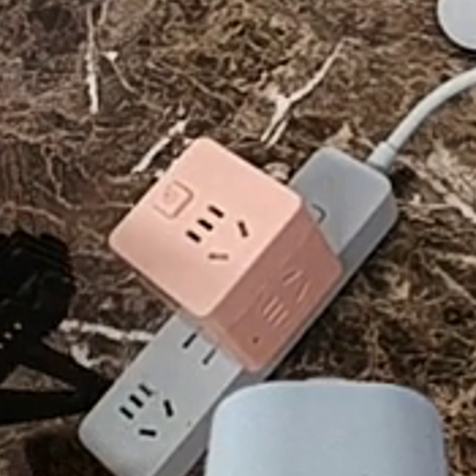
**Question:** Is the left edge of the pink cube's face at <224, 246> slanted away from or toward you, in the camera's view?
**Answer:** away from me

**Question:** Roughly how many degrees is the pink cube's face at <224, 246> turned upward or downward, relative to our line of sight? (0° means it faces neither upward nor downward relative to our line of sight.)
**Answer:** upward by 28 degrees

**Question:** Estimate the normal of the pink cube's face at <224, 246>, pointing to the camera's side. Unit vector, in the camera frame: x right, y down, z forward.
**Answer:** [-0.35, -0.45, -0.82]

